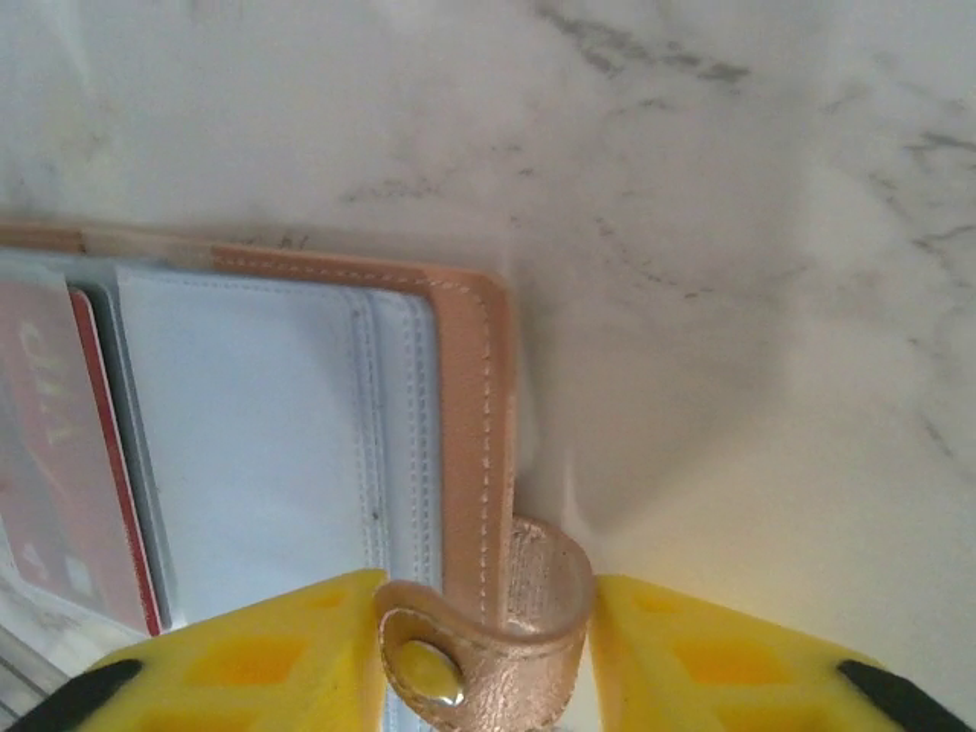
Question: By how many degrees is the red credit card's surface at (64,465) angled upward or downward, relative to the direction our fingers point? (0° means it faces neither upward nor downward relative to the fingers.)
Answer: Up by 4°.

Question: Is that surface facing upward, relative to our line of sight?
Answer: No.

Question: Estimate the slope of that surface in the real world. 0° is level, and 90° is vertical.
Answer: 2°.

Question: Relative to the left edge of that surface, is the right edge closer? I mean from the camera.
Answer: Yes.

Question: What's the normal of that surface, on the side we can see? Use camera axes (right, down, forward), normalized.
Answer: [-0.45, 0.31, -0.84]

